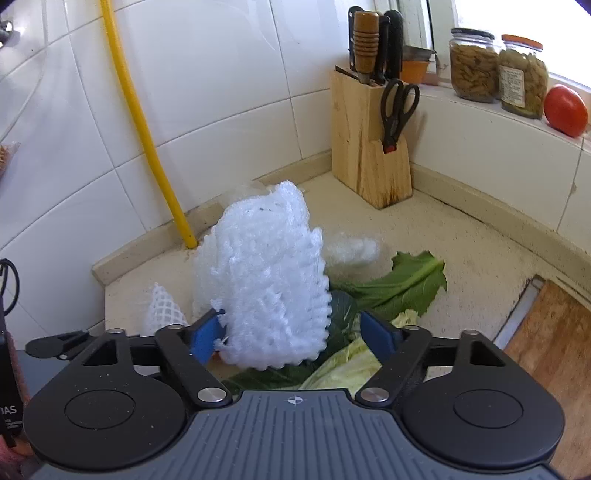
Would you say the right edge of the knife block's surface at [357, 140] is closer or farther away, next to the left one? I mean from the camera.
Closer.

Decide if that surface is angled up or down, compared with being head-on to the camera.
Down.

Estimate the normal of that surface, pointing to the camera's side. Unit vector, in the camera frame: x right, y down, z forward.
x=-0.91, y=0.37, z=-0.20

